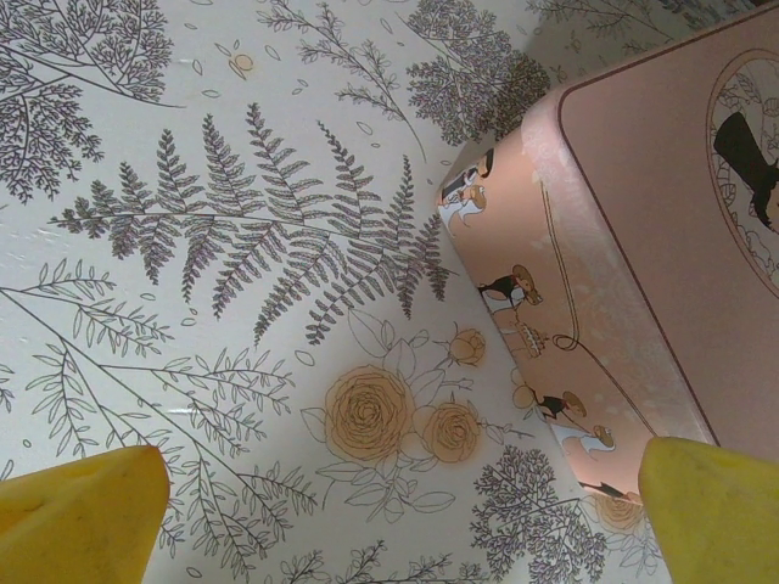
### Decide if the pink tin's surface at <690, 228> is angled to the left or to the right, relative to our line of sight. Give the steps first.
Normal (right, down, forward): x=0.38, y=-0.16, z=-0.91
Result: To the right

